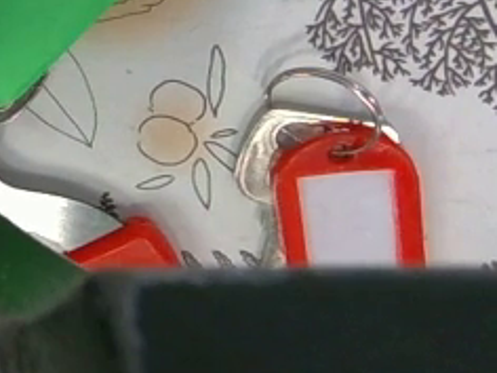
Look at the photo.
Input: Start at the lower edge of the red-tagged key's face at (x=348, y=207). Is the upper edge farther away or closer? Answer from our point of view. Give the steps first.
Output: Normal (right, down, forward): [0.11, 0.54, -0.84]
Result: closer
